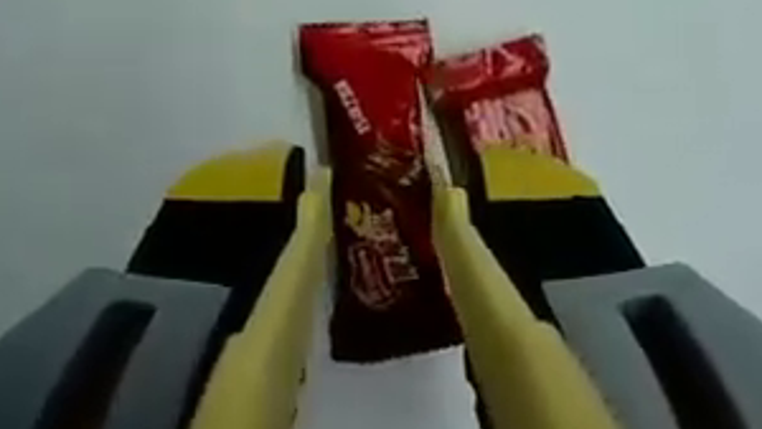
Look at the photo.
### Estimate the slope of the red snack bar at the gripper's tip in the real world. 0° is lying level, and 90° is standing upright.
0°

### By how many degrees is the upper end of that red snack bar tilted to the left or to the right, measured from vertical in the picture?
6° left

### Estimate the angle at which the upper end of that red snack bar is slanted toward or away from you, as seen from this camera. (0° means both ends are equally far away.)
0°

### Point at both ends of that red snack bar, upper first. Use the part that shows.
(364, 19) and (400, 359)

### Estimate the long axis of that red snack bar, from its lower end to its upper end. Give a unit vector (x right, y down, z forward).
[-0.10, -0.99, -0.05]

